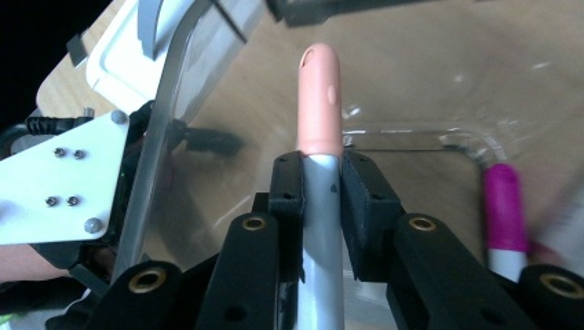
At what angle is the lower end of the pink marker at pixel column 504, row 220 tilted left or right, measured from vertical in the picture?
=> Right by 4 deg.
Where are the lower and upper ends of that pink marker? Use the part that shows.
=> column 509, row 280 and column 500, row 164
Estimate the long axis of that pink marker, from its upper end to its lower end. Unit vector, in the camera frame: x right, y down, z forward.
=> (-0.10, 0.96, -0.25)
